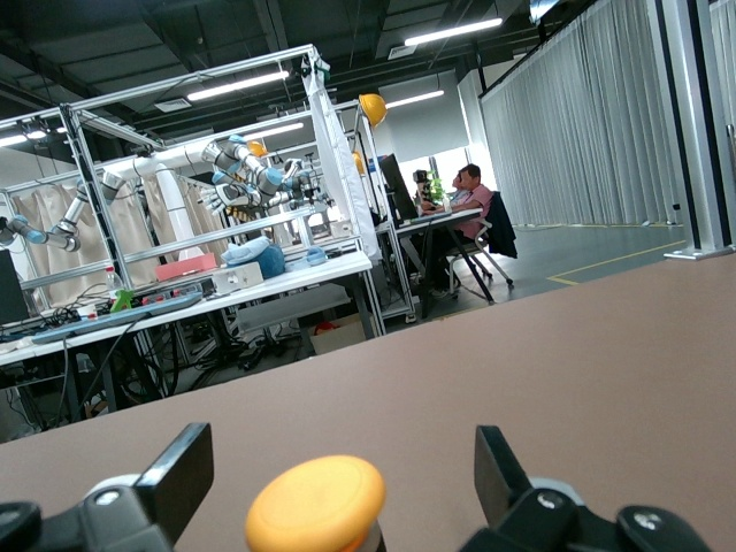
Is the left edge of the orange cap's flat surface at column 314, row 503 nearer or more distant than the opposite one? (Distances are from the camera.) More distant.
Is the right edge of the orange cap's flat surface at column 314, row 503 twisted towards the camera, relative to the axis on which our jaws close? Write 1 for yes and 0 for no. 1
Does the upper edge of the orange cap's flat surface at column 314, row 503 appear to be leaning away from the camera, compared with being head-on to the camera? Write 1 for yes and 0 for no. 1
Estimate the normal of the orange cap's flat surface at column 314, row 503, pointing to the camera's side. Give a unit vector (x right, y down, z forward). (-0.20, -0.93, -0.32)
